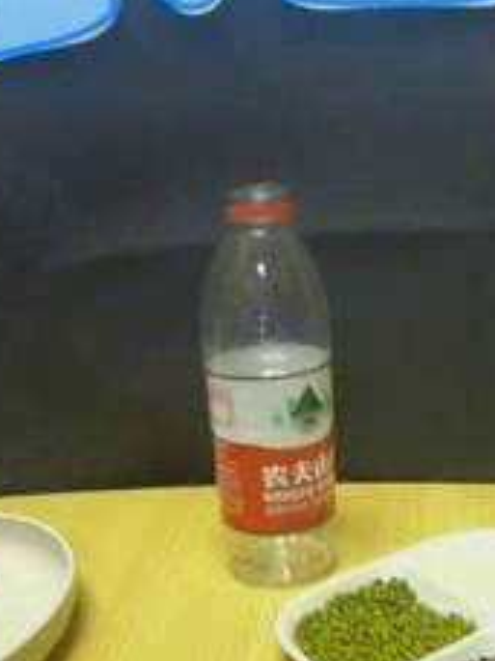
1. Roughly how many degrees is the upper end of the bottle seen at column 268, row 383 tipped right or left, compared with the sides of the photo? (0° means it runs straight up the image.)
3 deg left
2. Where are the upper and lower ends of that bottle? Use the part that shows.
column 257, row 183 and column 281, row 584
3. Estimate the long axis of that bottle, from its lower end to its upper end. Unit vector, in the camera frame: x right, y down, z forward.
x=-0.06, y=-1.00, z=-0.06
